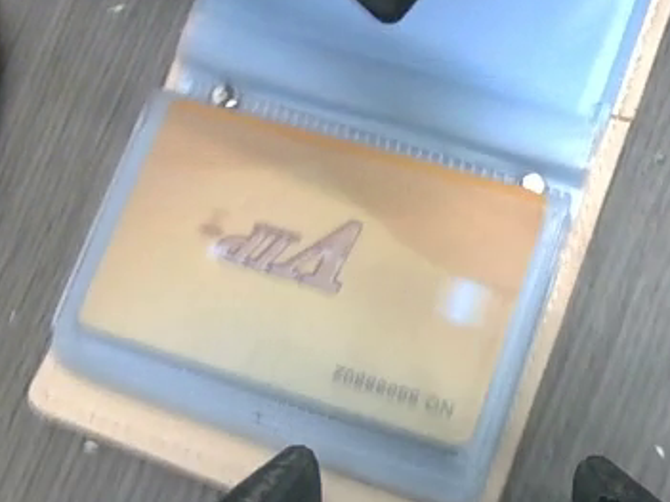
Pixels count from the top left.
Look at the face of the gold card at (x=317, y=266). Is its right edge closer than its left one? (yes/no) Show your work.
Normal (right, down, forward): x=-0.26, y=-0.34, z=-0.90
Result: yes
